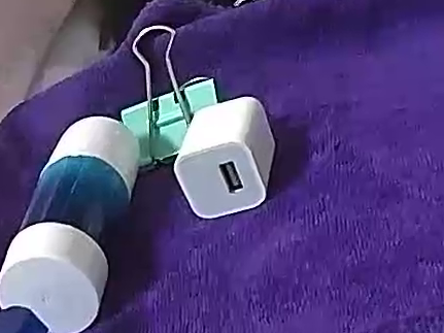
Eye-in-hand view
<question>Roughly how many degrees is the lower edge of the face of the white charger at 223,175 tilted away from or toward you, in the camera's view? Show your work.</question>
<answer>Normal (right, down, forward): (-0.15, 0.50, -0.85)
Result: Away by 31°</answer>
